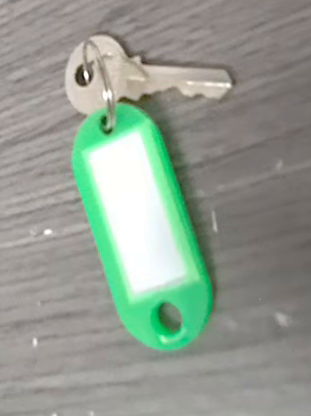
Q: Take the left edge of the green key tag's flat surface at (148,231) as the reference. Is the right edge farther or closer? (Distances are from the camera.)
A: Closer
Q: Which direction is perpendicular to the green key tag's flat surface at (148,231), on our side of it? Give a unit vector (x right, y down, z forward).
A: x=-0.50, y=0.13, z=-0.85
